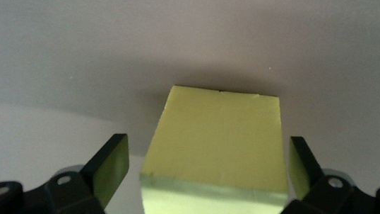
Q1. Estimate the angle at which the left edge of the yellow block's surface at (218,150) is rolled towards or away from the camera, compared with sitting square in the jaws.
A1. towards by 4°

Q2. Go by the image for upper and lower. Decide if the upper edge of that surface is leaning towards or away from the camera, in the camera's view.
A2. away

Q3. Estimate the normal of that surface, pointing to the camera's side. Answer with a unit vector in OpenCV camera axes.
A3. x=-0.02, y=-0.71, z=-0.71

